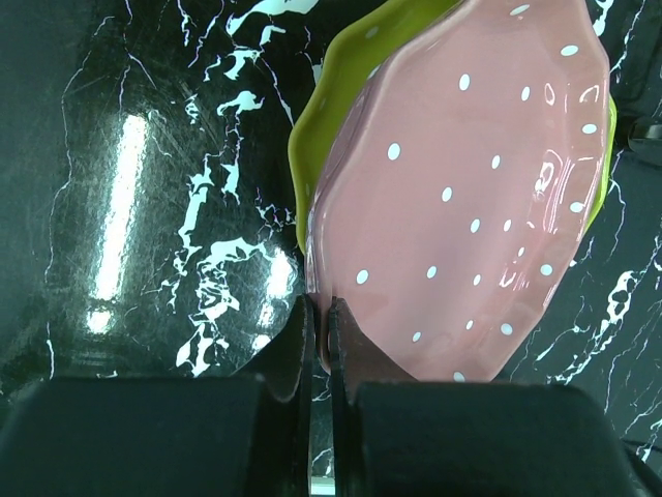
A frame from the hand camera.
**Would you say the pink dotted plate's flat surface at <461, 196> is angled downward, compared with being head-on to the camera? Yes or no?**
yes

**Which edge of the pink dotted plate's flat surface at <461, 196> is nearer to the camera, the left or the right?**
left

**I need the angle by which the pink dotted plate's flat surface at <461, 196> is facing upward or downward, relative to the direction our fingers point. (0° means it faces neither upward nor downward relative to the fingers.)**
26 degrees up

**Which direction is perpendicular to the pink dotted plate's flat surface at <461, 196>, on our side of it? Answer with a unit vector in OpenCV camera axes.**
(0.45, 0.36, -0.82)

